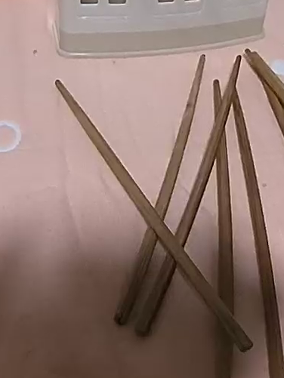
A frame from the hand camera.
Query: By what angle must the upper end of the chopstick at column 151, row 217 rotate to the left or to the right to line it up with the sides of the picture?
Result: Turn it right by 36 degrees.
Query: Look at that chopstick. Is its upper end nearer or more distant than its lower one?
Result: More distant.
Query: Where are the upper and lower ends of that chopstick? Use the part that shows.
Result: column 57, row 79 and column 250, row 348
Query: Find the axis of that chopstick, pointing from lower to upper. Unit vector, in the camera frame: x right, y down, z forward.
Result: [-0.50, -0.71, 0.50]
